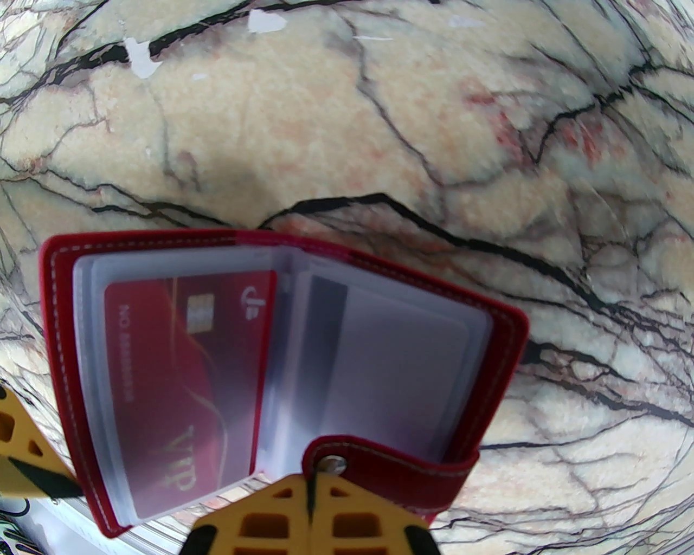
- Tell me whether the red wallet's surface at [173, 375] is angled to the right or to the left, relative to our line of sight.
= right
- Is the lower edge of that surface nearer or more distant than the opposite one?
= more distant
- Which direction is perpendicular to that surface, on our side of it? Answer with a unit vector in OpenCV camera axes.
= x=0.77, y=0.26, z=-0.58
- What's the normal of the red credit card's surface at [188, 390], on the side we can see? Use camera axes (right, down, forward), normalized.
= x=0.78, y=0.26, z=-0.57
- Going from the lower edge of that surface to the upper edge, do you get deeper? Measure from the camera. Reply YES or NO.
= NO
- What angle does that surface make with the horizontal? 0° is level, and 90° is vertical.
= 61 degrees
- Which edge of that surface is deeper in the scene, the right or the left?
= right
